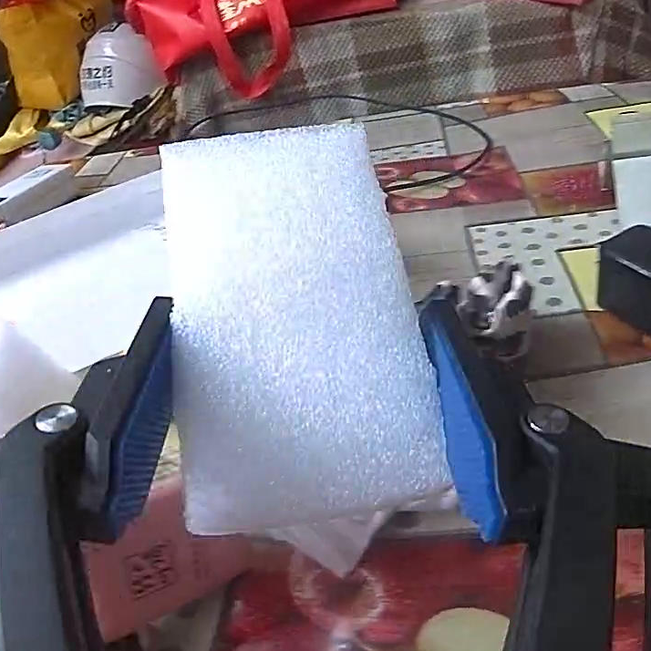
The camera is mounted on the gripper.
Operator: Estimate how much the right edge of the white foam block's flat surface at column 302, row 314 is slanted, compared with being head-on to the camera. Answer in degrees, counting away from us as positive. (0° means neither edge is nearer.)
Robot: -2
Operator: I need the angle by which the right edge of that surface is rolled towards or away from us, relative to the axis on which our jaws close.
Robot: 2° towards
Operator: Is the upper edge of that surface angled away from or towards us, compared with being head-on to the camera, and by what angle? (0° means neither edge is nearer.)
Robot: 19° away
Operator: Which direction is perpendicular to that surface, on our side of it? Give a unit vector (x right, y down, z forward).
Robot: [0.00, -0.31, -0.95]
